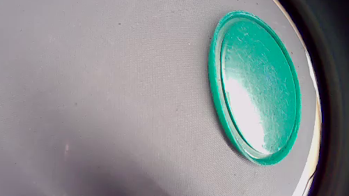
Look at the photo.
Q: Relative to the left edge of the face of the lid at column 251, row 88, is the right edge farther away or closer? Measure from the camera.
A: farther away
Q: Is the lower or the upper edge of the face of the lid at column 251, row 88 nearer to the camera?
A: the lower edge
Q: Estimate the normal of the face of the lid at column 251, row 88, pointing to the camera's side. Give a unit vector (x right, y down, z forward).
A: x=0.20, y=-0.08, z=-0.98
